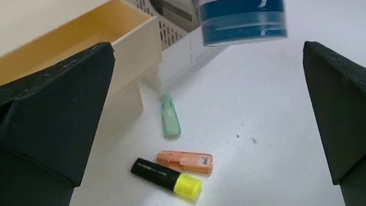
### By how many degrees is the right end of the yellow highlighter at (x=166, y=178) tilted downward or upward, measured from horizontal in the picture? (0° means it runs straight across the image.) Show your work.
Ends: right (x=200, y=192); left (x=133, y=163)
Result: 24 degrees downward.

